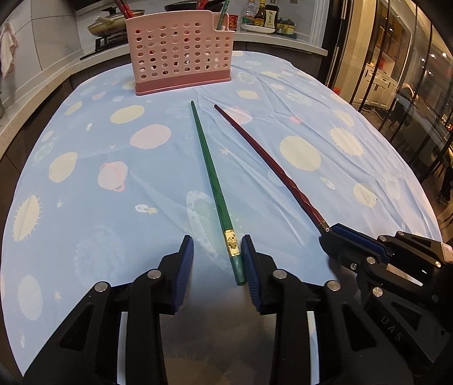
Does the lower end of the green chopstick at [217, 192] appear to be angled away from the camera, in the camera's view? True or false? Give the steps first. Ends: lower [243, 284]; upper [191, 100]
Axis, upper to lower (right, down, forward): x=0.25, y=0.80, z=-0.55
Result: False
